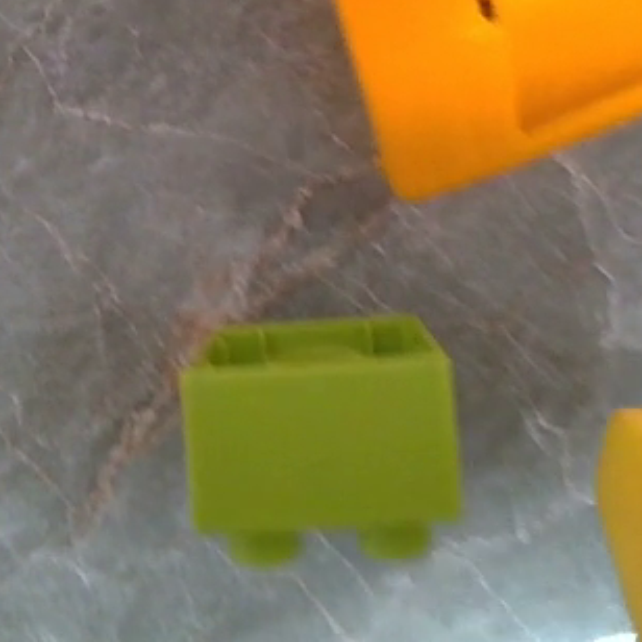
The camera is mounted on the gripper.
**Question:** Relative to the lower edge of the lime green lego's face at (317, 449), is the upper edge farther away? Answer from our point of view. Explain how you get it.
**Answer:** Normal (right, down, forward): (-0.01, 0.16, -0.99)
Result: Nope.

